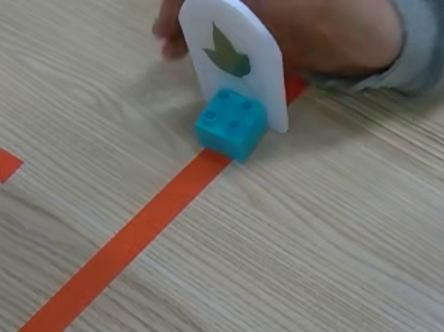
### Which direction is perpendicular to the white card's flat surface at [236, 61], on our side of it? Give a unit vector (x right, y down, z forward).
(-0.46, 0.77, -0.44)

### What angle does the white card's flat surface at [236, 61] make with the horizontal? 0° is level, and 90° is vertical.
84°

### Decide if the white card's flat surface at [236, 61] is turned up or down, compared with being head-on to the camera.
down

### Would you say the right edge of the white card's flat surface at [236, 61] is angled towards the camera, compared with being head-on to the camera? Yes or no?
yes

